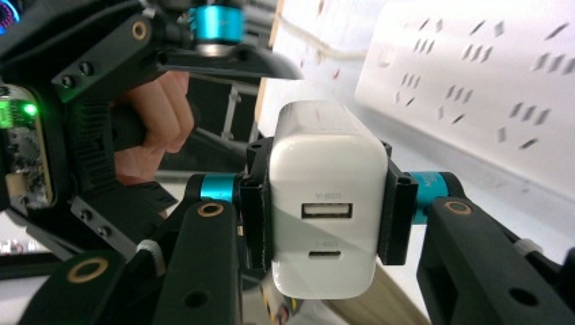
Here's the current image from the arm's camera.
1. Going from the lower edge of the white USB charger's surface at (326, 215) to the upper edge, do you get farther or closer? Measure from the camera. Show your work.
Normal (right, down, forward): [-0.02, 0.34, -0.94]
Result: closer
